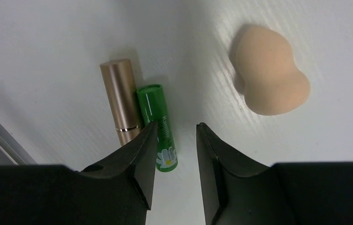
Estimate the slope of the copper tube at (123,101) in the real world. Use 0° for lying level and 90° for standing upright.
8°

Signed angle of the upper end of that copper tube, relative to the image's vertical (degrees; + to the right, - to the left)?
-12

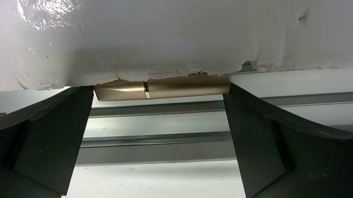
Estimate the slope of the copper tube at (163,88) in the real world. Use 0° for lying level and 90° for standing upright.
3°

